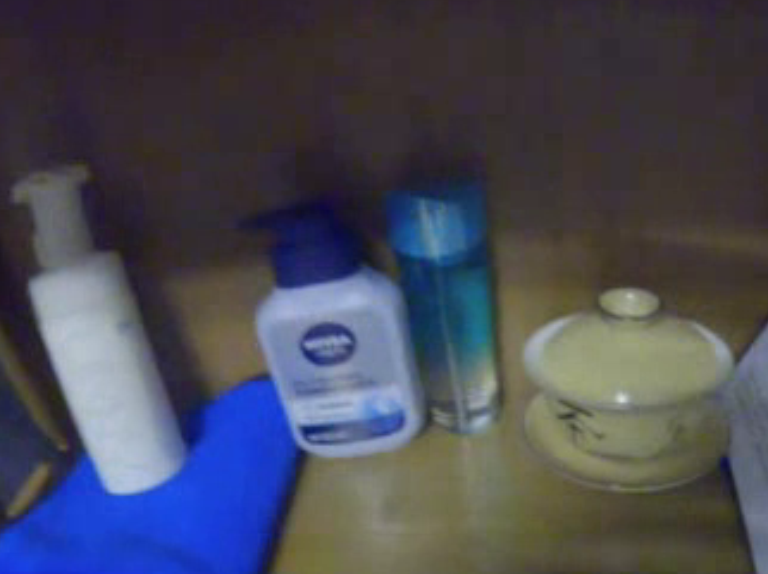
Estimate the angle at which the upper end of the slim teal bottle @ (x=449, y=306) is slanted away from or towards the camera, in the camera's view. 25° towards the camera
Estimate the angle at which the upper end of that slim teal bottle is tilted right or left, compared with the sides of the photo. 8° left
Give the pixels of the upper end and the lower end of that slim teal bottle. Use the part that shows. (x=433, y=183) and (x=468, y=432)
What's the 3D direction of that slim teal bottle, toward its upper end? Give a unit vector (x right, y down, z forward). x=-0.17, y=-0.92, z=-0.36
